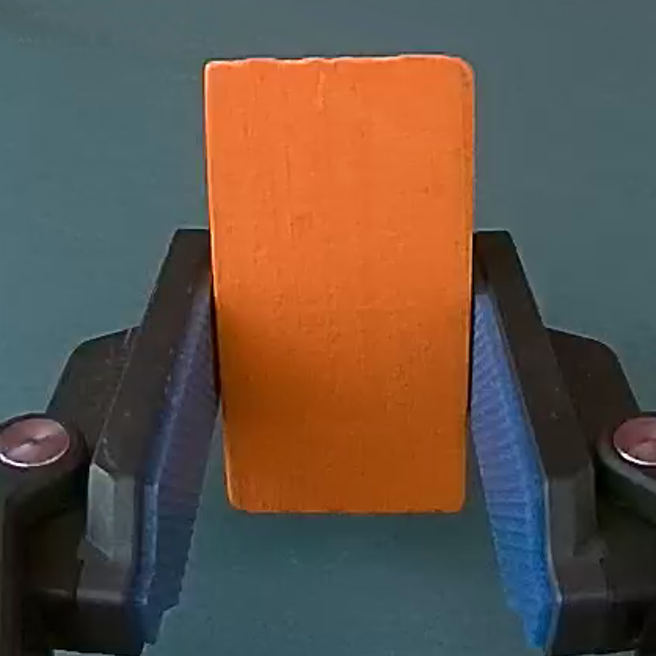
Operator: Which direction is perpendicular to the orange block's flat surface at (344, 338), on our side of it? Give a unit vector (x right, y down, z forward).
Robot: (-0.03, 0.44, -0.90)
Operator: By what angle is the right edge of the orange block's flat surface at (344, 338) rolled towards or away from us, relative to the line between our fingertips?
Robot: Towards by 1°
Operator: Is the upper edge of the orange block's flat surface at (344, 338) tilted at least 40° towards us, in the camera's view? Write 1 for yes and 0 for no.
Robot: 0
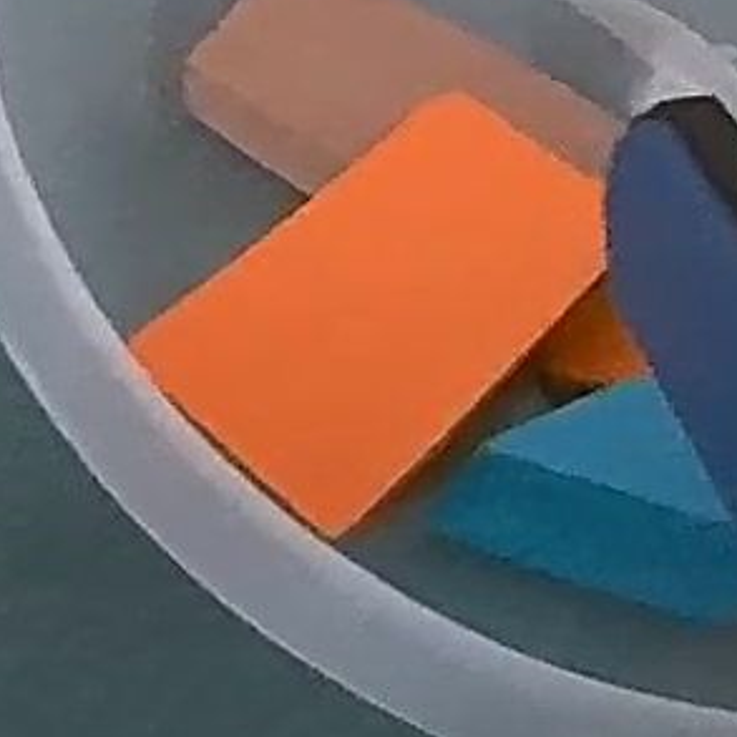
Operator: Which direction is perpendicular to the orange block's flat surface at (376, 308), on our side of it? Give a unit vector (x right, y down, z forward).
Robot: (0.28, -0.50, -0.82)
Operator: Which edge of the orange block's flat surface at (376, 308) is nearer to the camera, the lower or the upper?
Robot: Lower
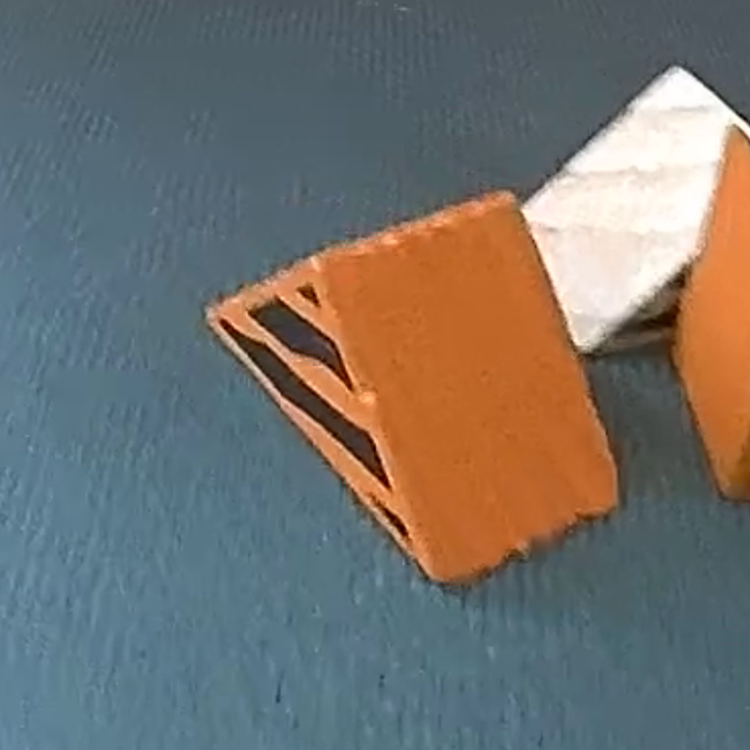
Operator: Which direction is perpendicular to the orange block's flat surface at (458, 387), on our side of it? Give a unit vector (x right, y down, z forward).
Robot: (0.40, -0.07, -0.91)
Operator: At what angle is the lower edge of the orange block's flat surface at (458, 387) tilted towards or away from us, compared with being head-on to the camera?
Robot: Towards by 4°
